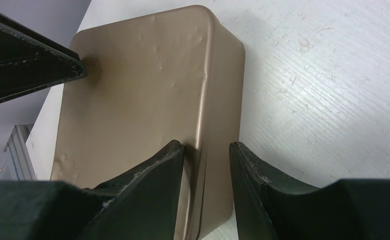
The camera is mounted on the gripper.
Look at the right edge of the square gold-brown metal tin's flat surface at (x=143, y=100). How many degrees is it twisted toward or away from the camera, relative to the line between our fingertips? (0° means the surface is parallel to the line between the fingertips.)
30° toward the camera
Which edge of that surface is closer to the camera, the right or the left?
the right edge
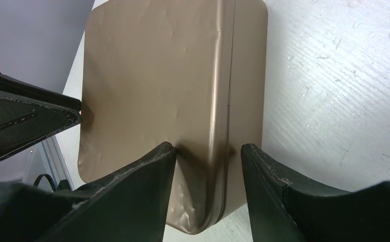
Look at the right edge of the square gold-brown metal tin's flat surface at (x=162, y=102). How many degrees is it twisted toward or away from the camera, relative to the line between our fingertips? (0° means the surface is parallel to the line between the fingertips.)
35° toward the camera
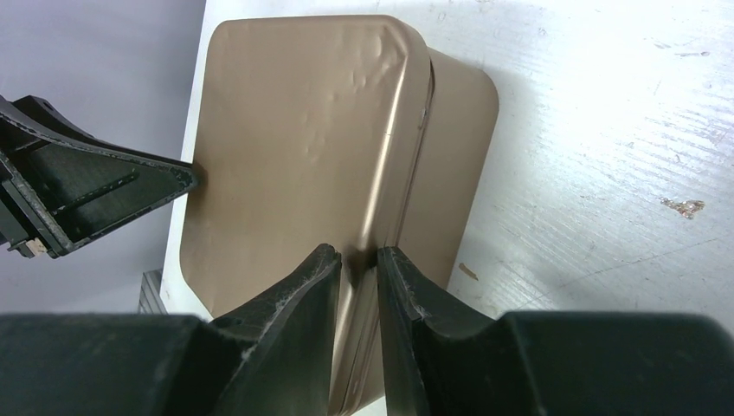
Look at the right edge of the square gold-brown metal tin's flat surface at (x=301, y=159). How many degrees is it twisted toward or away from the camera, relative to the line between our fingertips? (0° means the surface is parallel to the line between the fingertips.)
46° toward the camera
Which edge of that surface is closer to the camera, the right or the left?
the right edge
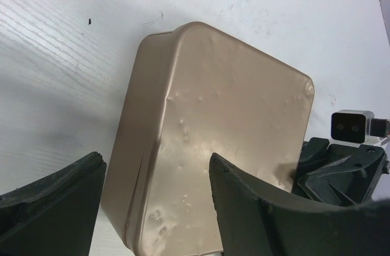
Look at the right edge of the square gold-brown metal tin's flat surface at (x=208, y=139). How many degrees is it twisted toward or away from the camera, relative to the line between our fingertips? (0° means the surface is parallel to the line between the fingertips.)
29° away from the camera
